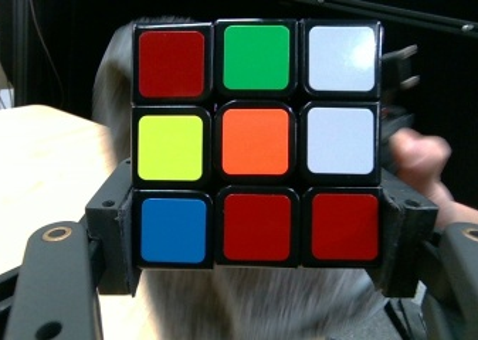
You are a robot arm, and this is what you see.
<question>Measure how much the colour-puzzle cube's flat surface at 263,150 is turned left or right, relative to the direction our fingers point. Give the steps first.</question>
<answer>Normal (right, down, forward): (0.04, 0.07, -1.00)
Fingers: (-0.08, -0.30, 0.95)
Result: 3° left</answer>
